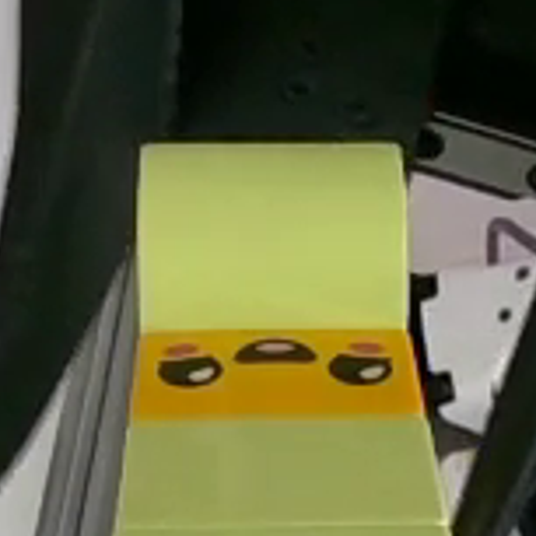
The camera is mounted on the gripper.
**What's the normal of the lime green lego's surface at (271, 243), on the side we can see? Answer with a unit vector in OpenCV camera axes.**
(0.01, -0.44, -0.90)

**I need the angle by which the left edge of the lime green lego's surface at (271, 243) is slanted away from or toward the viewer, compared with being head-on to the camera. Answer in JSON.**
{"direction": "toward", "degrees": 1}

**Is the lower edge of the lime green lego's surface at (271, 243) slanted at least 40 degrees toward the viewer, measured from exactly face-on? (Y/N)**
N

